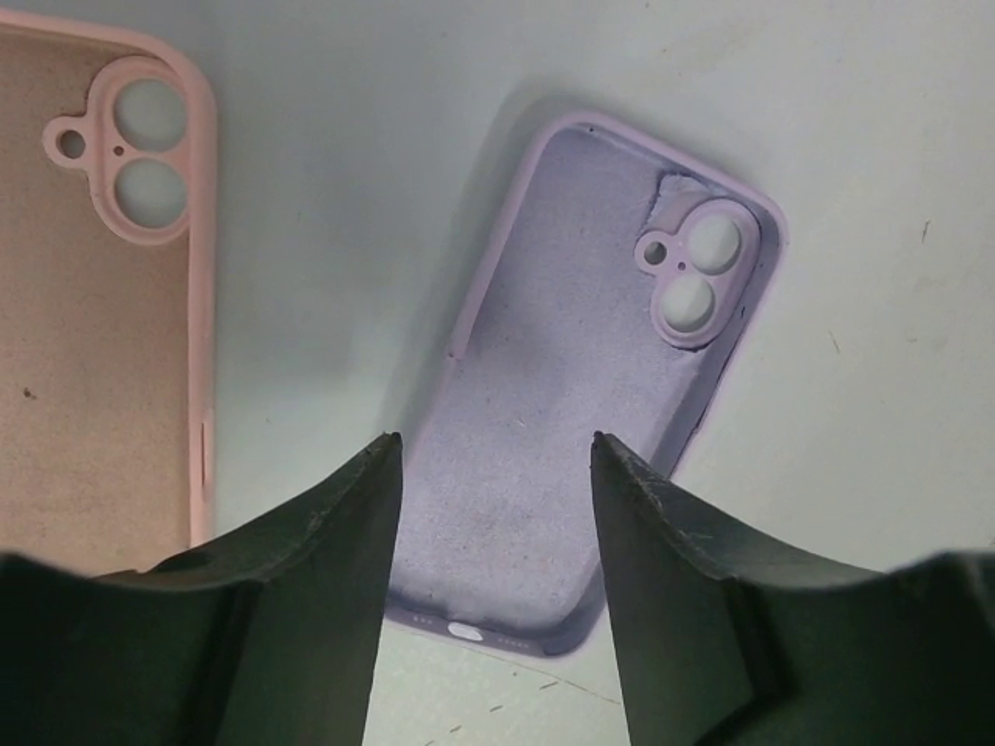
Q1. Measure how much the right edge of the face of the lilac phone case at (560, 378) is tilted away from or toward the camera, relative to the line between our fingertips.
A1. away by 8 degrees

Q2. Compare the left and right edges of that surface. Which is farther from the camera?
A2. right

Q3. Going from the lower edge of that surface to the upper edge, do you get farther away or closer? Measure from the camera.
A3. closer

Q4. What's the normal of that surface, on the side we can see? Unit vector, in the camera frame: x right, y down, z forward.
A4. [0.13, 0.28, -0.95]

